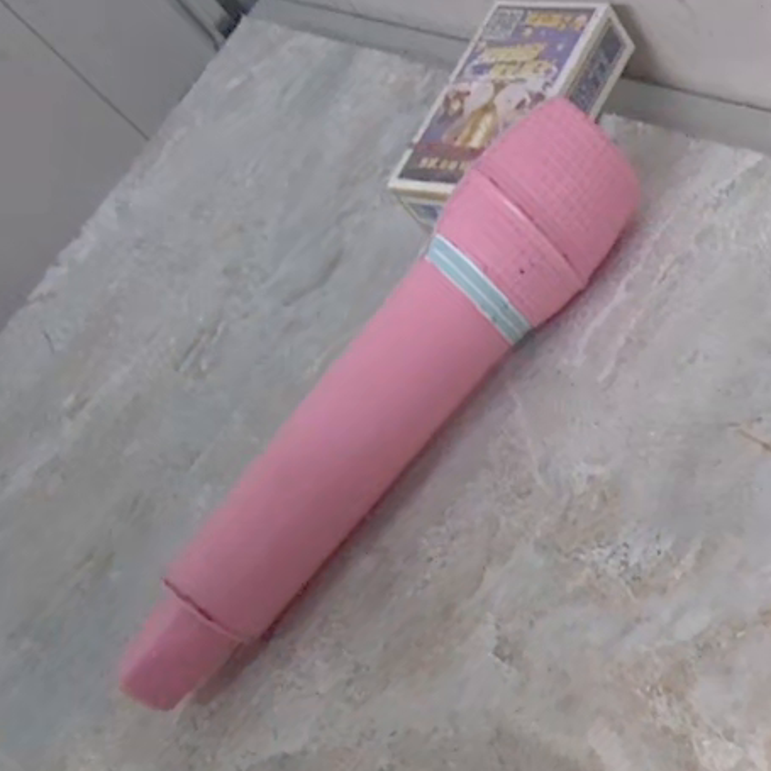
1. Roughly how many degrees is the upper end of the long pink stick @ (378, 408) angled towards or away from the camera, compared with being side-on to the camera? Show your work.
Ends: upper (605, 134); lower (138, 699)
Axis, lower to upper (right, down, forward): x=0.64, y=-0.76, z=-0.08
Result: towards by 6°
